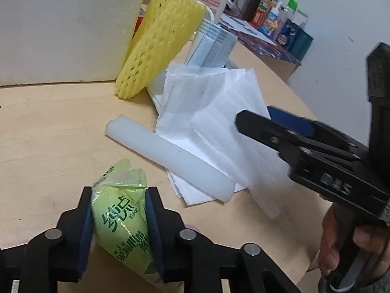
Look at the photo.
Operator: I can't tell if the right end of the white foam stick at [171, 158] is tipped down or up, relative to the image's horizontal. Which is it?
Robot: down
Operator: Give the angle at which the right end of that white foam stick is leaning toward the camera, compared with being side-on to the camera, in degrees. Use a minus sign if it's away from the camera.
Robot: -3
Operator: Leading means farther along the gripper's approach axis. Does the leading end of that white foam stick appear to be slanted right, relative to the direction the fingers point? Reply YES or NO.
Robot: NO
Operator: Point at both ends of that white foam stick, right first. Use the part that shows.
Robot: [233, 195] and [108, 121]
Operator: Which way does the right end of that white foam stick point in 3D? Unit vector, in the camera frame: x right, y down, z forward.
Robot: x=0.86, y=0.50, z=0.12
